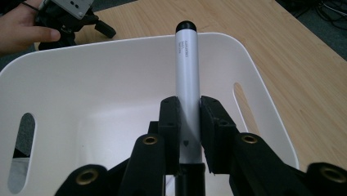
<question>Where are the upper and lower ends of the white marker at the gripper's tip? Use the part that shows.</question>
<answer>(187, 21) and (191, 162)</answer>
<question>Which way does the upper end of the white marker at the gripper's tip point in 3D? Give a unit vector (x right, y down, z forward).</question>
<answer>[-0.01, -0.97, 0.24]</answer>
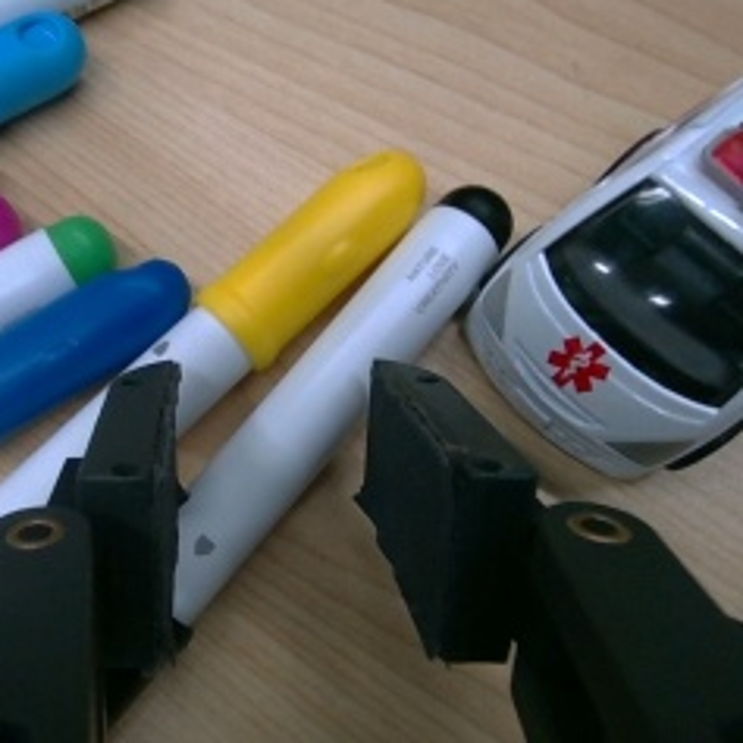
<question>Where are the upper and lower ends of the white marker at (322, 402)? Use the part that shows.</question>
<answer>(494, 194) and (157, 601)</answer>
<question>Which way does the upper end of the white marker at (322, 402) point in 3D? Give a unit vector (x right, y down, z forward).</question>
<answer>[0.59, -0.74, 0.31]</answer>
